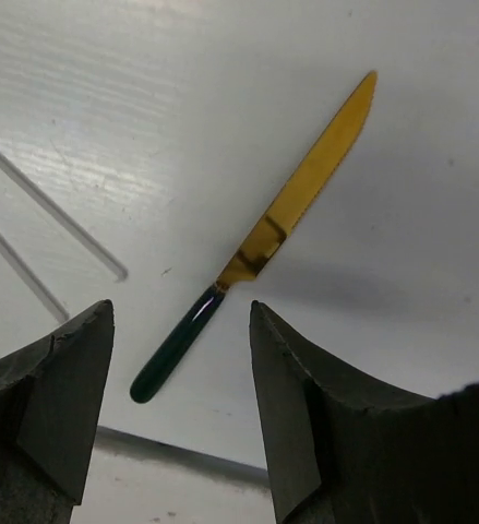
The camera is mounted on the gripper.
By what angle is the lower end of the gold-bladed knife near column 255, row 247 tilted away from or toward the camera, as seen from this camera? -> away by 15°
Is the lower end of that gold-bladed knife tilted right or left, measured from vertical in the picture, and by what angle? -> left by 38°
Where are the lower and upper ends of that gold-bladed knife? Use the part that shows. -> column 134, row 399 and column 387, row 80
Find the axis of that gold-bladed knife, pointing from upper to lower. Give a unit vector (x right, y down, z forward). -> x=-0.59, y=0.76, z=0.26
